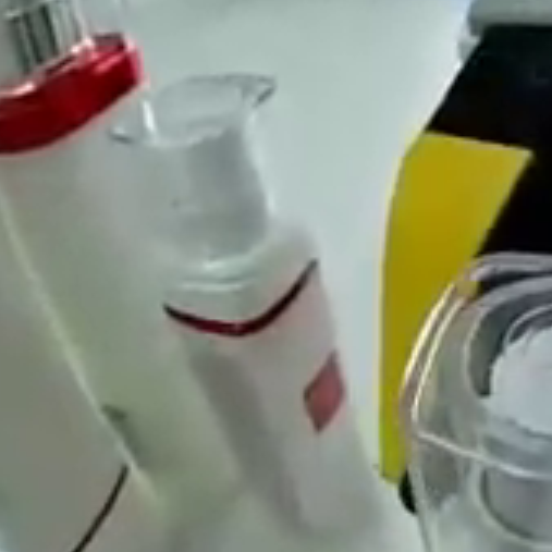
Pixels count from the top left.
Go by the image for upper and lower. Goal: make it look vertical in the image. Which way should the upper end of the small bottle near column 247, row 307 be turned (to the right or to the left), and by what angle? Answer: Turn it to the right by 20°
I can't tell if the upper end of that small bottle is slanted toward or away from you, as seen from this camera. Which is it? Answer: Toward me
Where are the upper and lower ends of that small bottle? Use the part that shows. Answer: column 175, row 80 and column 340, row 529
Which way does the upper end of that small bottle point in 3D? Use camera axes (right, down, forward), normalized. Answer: [-0.29, -0.84, -0.46]
